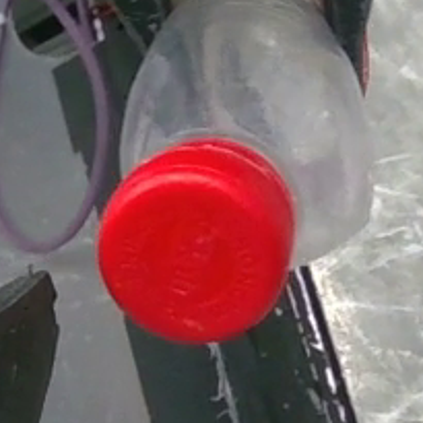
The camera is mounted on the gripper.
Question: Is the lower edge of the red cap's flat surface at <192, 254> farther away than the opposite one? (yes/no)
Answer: Yes

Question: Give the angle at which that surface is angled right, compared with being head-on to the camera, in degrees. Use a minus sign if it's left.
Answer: -12

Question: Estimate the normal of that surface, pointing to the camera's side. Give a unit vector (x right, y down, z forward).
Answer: [-0.18, 0.24, -0.95]

